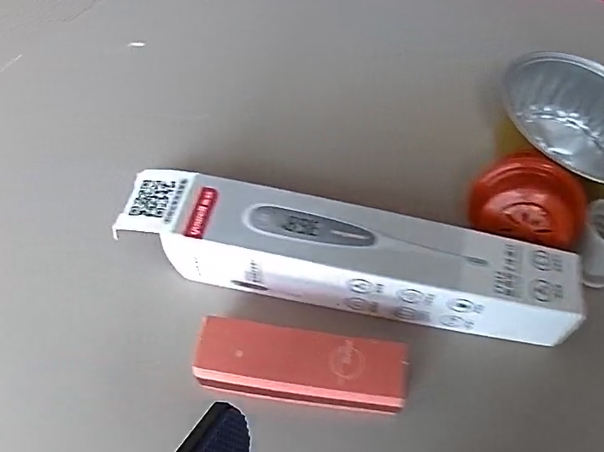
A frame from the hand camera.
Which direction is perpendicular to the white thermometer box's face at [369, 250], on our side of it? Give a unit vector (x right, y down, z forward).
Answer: x=0.00, y=-0.53, z=-0.85
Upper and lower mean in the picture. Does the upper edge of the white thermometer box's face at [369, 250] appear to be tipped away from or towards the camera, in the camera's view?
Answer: away
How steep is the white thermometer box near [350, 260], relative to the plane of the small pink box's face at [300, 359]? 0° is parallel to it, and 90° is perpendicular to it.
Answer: 0 degrees
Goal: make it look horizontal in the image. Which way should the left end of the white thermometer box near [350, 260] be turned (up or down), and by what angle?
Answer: turn it 13 degrees down
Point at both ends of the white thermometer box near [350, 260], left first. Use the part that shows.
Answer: [117, 206] and [585, 312]
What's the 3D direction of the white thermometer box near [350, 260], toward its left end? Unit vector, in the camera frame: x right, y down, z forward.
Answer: x=-0.97, y=-0.22, z=0.13
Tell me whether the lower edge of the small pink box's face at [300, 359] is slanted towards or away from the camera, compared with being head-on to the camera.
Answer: towards
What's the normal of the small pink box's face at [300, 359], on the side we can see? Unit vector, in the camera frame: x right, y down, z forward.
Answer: x=0.01, y=-0.54, z=-0.84
